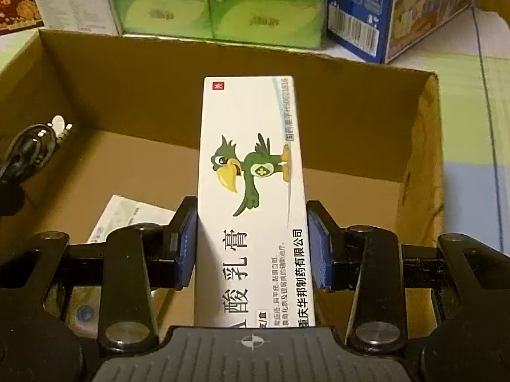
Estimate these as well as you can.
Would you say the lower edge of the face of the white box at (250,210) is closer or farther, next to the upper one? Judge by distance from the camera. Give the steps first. Normal (right, down, forward): (-0.03, -0.44, -0.90)
Result: Closer
